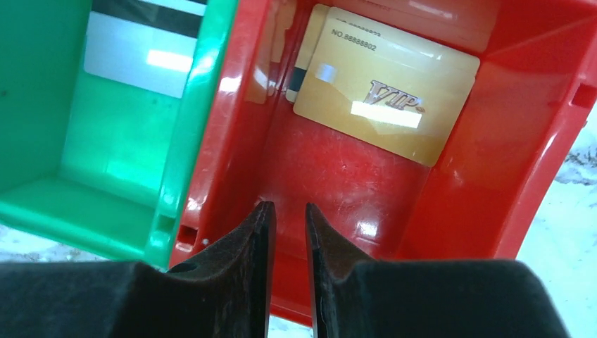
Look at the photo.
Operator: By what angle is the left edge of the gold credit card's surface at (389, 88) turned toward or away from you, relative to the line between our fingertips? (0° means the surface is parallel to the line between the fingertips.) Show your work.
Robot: Normal (right, down, forward): x=-0.07, y=0.19, z=-0.98
Line between the fingertips: x=1.00, y=-0.01, z=-0.01
Result: 3 degrees away
